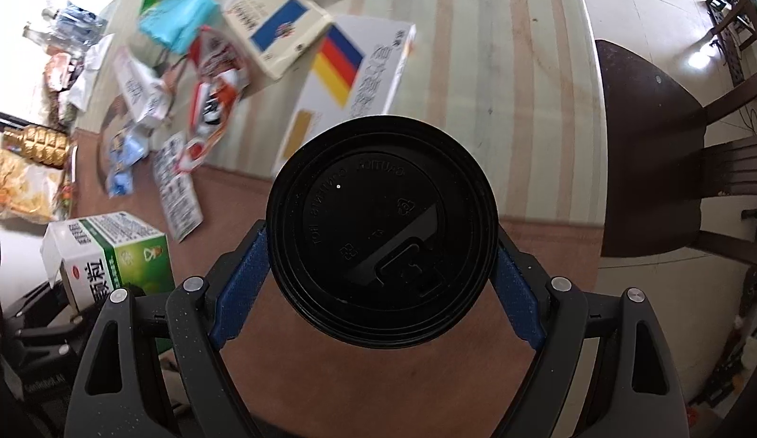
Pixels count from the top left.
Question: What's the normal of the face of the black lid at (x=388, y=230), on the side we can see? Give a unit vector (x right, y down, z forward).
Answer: x=-0.10, y=0.07, z=-0.99

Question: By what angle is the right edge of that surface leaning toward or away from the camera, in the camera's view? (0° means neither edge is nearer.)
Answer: toward by 4 degrees

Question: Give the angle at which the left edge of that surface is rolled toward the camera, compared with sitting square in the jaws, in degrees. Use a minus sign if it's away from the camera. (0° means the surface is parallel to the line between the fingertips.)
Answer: -6

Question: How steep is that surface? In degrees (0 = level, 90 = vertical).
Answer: 8 degrees

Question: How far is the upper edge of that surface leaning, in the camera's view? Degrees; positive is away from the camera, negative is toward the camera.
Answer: -6

